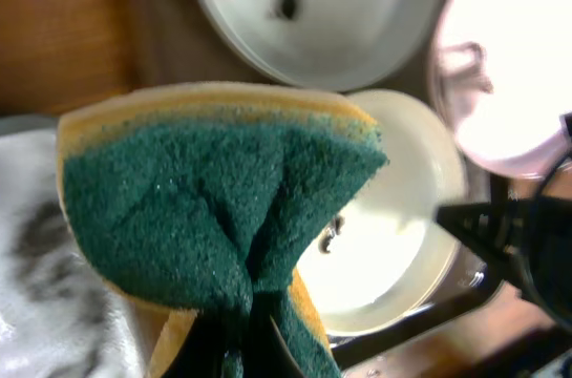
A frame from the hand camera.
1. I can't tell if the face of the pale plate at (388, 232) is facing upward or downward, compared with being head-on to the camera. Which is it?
down
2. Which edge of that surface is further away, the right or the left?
right
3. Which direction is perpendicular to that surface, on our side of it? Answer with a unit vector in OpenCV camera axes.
[0.44, 0.15, -0.89]
